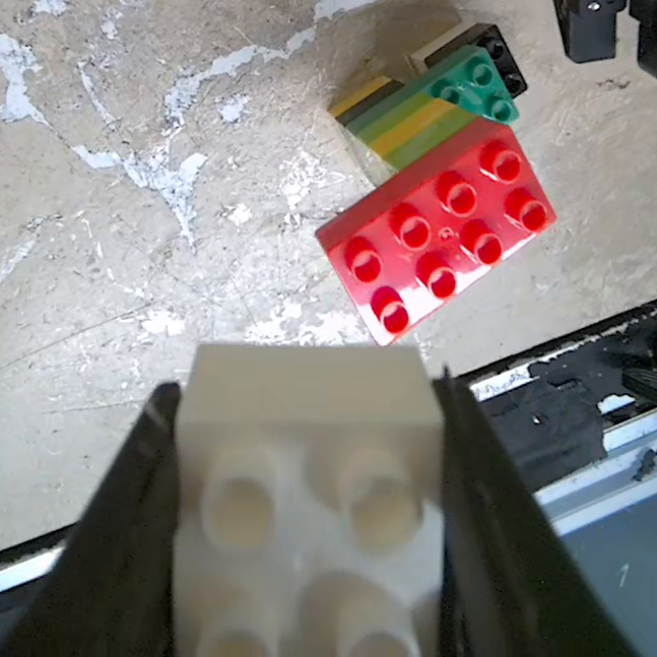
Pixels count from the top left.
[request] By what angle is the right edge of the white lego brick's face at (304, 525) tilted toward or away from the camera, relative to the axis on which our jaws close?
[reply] 1 deg away
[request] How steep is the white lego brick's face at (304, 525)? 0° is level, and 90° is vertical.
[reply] 13 deg
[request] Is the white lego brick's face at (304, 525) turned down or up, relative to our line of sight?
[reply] down
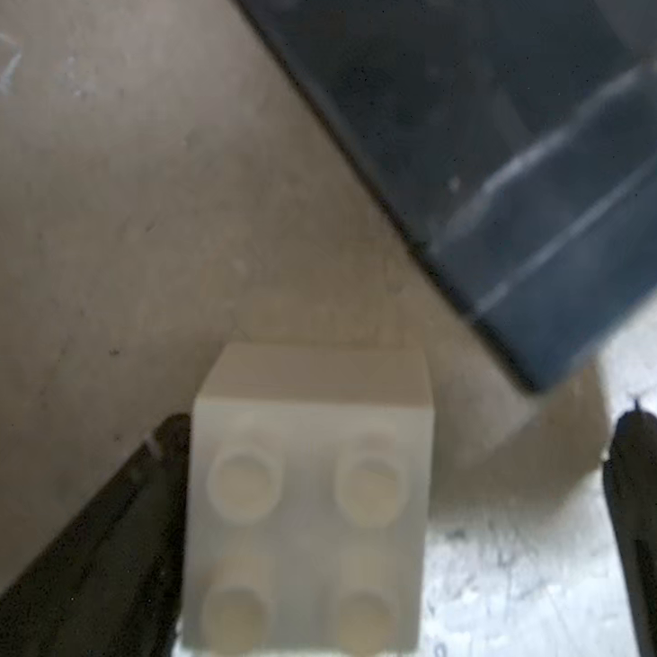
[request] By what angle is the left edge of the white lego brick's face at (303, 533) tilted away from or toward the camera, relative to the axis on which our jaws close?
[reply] 2 deg toward
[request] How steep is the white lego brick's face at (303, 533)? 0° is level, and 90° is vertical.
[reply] 4 deg
